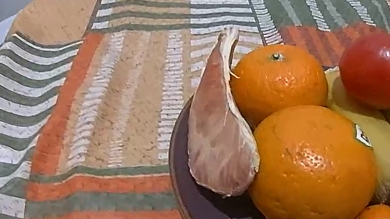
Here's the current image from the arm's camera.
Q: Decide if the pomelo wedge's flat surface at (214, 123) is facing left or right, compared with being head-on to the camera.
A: Left
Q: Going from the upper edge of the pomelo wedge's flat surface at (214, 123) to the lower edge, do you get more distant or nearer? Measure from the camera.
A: Nearer
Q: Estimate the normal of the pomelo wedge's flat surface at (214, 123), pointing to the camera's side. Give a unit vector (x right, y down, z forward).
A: x=-0.80, y=-0.36, z=-0.49
